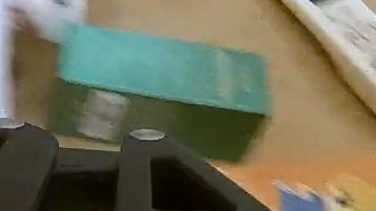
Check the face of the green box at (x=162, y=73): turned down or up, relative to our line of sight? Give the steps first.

Normal (right, down, forward): x=0.32, y=-0.63, z=-0.70
Result: Up

